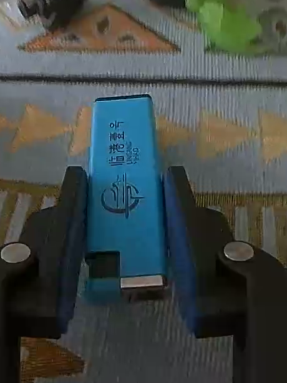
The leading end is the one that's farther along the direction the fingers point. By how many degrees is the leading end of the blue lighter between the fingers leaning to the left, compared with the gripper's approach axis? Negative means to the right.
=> 0
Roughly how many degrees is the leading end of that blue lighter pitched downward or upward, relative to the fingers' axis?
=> 27° upward
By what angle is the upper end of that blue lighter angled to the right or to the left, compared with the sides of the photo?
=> 0°
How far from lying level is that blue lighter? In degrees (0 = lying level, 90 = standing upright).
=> 6°
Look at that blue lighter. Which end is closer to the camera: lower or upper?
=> the lower end
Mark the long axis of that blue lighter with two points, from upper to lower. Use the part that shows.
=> (123, 95) and (124, 301)
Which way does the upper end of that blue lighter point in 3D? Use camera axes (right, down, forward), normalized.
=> [-0.04, -0.85, 0.53]
